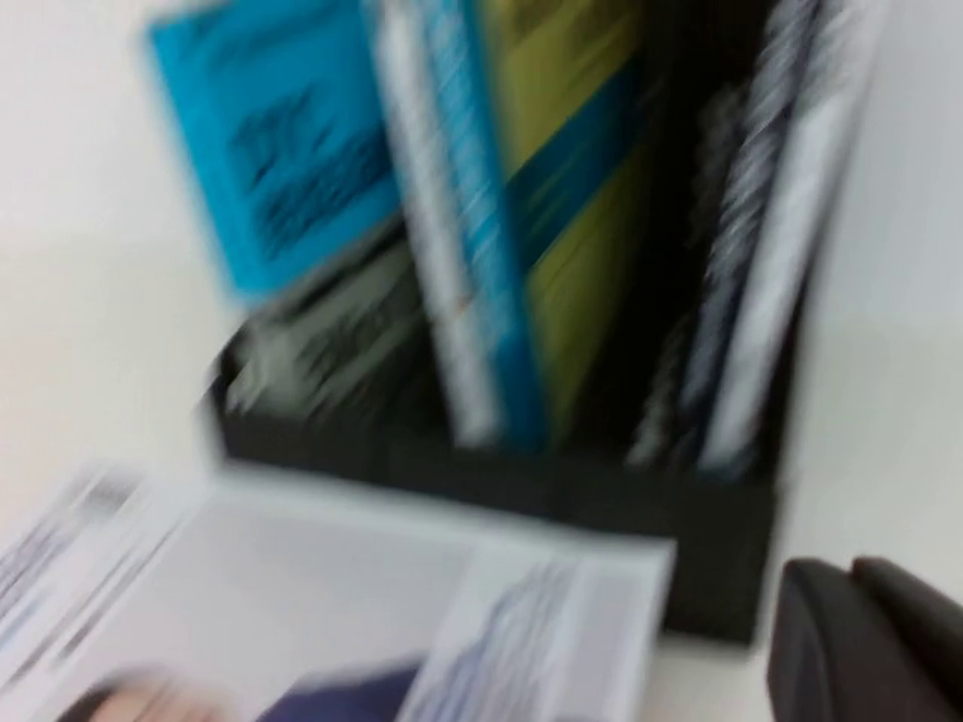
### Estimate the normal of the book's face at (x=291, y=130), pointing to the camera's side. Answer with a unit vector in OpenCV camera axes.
[0.83, 0.16, -0.54]

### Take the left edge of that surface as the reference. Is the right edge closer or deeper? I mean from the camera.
deeper

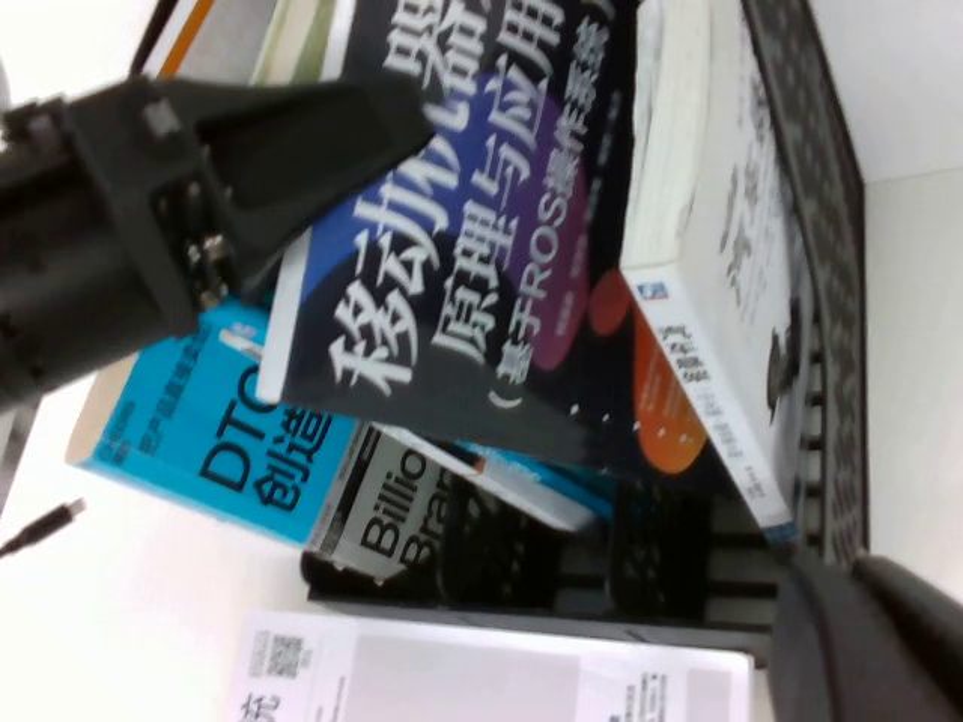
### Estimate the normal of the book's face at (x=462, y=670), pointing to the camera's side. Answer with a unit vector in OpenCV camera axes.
[-0.49, -0.38, -0.78]

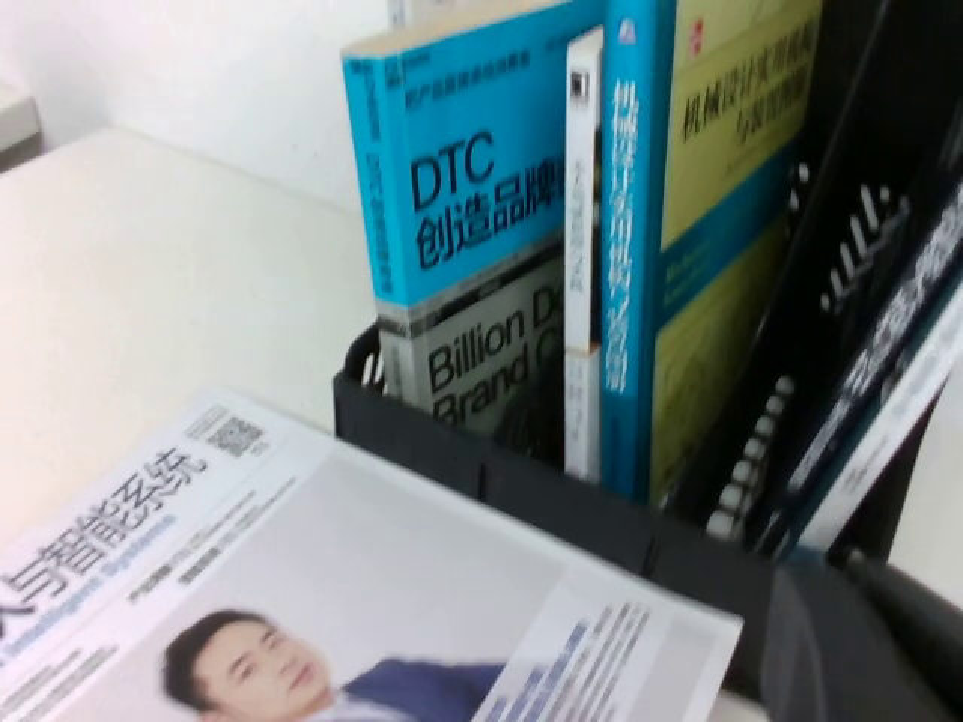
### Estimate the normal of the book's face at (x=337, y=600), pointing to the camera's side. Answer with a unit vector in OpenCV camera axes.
[0.05, -0.77, -0.64]

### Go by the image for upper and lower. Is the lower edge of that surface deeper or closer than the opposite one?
closer

